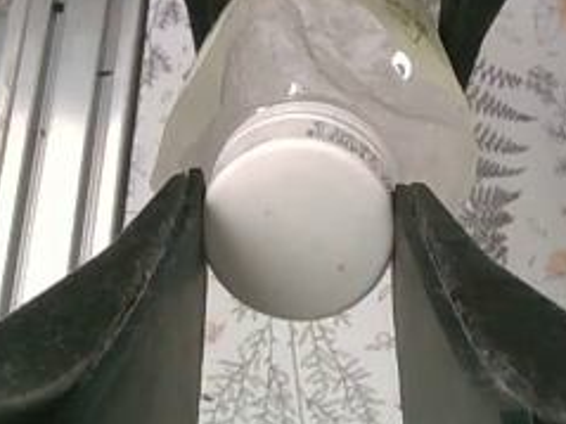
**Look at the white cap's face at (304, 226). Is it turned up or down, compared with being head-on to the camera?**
down

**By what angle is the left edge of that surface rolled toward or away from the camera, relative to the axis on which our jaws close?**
0 degrees

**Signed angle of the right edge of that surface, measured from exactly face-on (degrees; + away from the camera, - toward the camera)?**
-1

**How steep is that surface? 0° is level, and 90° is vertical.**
37 degrees

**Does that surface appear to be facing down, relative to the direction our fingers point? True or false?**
false

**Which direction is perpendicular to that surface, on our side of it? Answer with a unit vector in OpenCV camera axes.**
x=-0.04, y=0.31, z=-0.95

